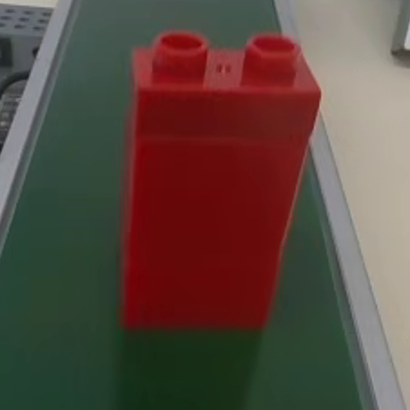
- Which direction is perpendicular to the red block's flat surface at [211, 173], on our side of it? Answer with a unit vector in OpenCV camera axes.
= [0.10, 0.50, -0.86]
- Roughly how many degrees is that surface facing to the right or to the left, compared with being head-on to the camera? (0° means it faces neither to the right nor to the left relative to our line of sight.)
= Right by 7°.
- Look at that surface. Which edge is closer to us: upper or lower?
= Upper.
